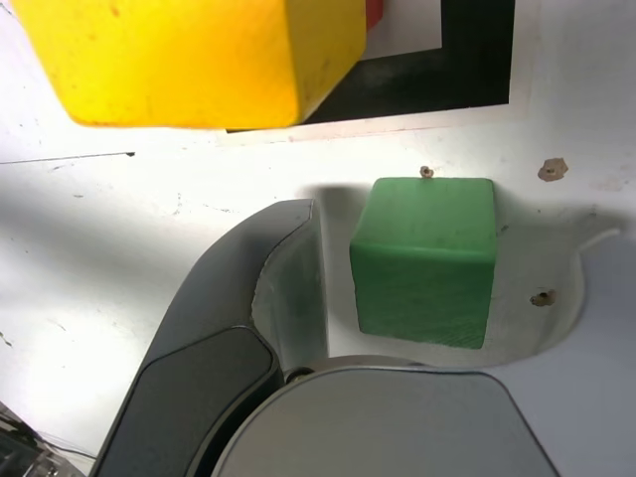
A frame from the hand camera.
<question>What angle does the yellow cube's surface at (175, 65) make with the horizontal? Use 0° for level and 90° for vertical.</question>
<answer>2 degrees</answer>
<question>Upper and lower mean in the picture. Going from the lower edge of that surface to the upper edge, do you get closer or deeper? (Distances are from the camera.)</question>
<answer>closer</answer>
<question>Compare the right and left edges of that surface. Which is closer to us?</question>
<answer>right</answer>
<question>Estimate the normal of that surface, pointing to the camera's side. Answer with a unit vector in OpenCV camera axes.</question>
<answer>(-0.28, 0.58, -0.77)</answer>
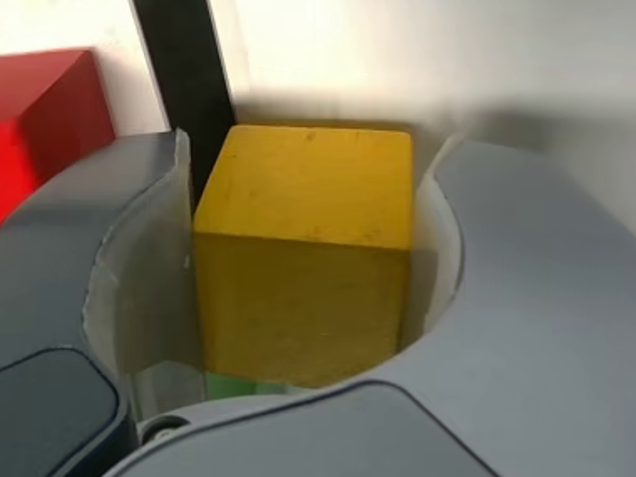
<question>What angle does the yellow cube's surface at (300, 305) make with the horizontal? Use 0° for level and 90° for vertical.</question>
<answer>5 degrees</answer>
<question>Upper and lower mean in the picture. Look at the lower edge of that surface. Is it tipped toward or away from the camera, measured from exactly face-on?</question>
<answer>away</answer>
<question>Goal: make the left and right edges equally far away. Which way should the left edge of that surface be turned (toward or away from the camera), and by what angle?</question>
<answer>turn it 9 degrees toward the camera</answer>
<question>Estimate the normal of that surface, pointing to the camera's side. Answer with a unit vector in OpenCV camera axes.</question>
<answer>(-0.10, 0.54, -0.83)</answer>
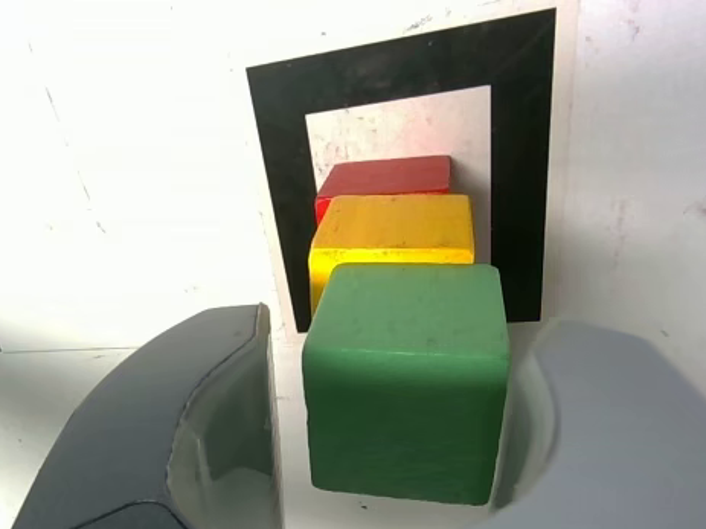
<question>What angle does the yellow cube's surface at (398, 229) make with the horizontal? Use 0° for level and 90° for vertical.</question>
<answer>88 degrees</answer>
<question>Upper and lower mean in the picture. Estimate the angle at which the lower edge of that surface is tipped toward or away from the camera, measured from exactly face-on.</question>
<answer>66 degrees toward</answer>
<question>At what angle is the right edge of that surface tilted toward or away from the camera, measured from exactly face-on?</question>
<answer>2 degrees toward</answer>
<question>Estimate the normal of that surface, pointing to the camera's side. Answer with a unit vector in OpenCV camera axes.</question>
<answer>(-0.05, -0.89, -0.45)</answer>
